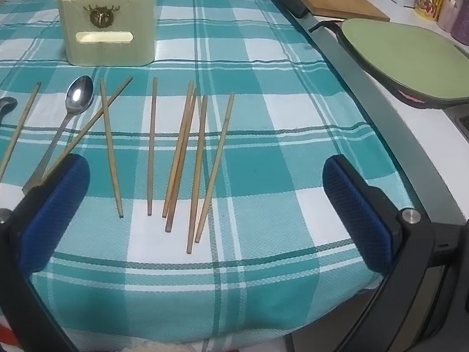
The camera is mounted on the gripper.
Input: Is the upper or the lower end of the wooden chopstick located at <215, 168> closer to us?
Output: Lower.
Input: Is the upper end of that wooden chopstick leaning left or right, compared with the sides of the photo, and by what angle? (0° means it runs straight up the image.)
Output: 14° right.
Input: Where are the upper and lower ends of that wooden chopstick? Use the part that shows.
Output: <232, 93> and <196, 243>
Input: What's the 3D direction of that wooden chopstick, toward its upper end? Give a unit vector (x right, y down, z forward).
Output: (0.14, -0.80, 0.58)
